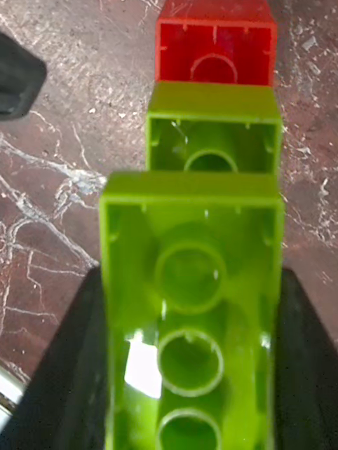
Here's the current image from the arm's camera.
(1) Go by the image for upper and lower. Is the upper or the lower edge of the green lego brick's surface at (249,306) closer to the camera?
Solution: the upper edge
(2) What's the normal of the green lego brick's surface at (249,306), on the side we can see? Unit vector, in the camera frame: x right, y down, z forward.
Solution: [-0.08, 0.49, -0.87]
